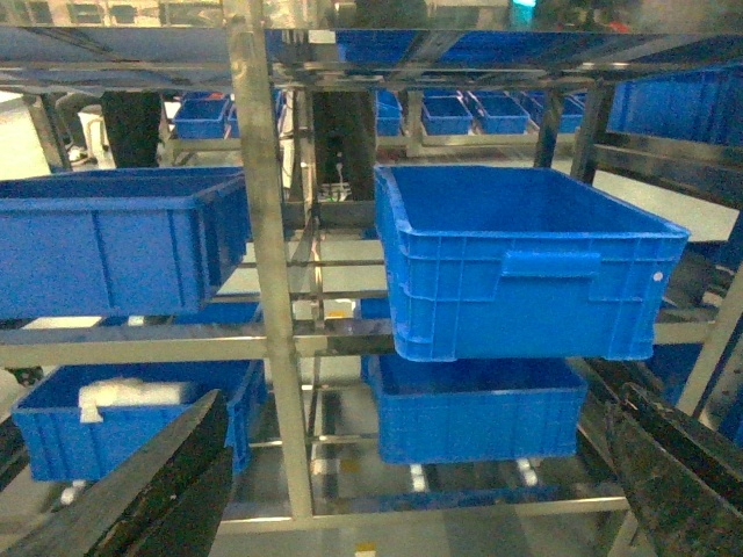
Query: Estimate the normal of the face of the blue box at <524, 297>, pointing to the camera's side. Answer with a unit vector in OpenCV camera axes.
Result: x=0.03, y=0.45, z=-0.89
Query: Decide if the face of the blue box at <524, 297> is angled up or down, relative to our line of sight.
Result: down
